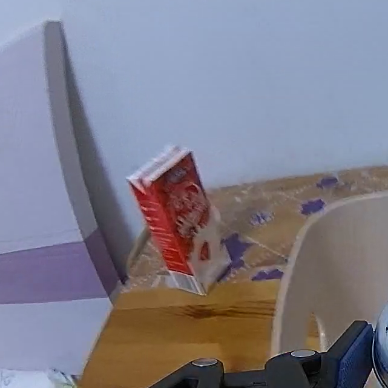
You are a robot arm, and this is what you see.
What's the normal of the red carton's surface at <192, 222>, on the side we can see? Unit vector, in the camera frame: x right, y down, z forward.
x=0.70, y=0.09, z=-0.71
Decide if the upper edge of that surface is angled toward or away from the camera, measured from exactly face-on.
Toward the camera
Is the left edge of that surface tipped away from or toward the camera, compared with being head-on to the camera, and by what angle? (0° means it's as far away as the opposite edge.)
Toward the camera by 45°
